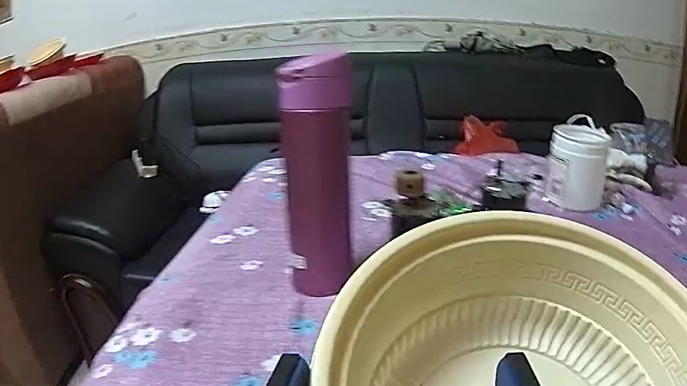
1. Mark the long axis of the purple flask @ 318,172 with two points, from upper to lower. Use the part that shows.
313,49 and 326,296
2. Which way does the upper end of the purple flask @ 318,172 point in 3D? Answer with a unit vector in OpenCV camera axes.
[-0.04, -0.96, -0.26]
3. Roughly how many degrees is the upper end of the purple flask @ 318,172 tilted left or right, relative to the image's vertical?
3° left
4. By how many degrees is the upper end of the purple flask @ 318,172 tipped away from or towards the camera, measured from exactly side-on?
14° towards
